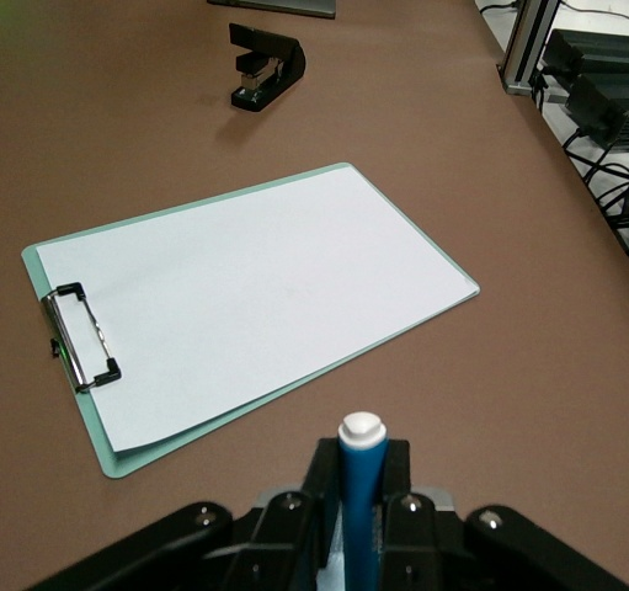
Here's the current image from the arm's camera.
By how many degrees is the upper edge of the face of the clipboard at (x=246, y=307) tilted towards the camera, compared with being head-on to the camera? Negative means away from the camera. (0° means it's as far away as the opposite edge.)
-41
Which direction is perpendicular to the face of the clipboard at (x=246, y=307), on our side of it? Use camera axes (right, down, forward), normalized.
x=0.04, y=-0.68, z=-0.73
